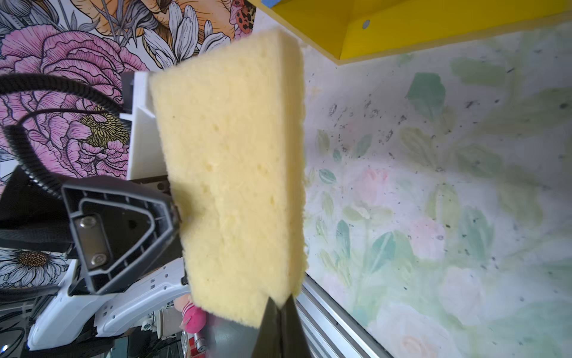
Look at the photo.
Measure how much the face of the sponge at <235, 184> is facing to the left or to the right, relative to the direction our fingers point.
Left by 30°
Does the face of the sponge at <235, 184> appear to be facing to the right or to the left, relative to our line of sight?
Left
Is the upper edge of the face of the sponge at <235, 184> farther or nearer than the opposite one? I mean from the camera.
Nearer
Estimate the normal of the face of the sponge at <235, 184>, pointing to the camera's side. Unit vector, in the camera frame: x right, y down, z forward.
[-0.45, 0.16, -0.88]
